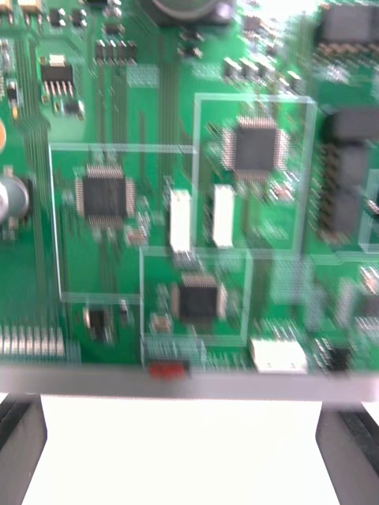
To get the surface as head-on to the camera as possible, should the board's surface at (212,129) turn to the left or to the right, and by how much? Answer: turn it 4° to the left
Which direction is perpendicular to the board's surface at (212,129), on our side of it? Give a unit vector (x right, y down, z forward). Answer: [0.00, 0.23, -0.97]
